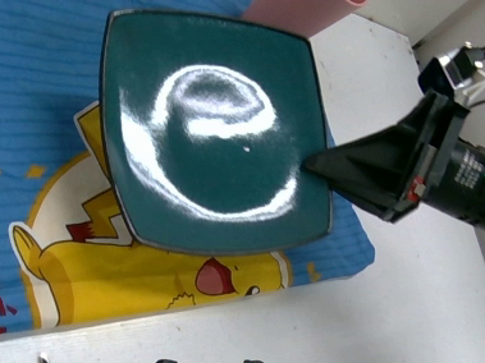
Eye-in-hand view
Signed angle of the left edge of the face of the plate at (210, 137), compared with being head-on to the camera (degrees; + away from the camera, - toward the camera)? -26
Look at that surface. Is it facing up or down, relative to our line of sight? Up
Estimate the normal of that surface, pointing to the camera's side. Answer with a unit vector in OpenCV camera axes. x=0.47, y=-0.24, z=-0.85
